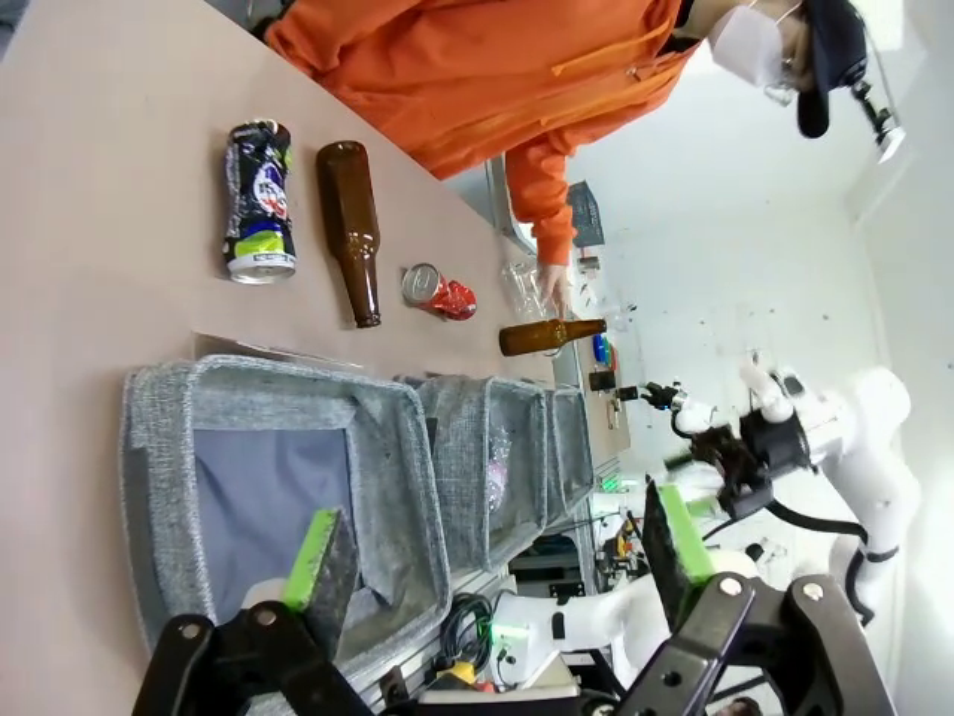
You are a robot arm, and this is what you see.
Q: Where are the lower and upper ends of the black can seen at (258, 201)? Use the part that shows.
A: (260, 284) and (260, 119)
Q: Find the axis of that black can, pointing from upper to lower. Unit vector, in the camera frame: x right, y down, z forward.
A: (0.11, 0.99, -0.06)
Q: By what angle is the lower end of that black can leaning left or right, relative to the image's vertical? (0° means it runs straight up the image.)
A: 0 degrees
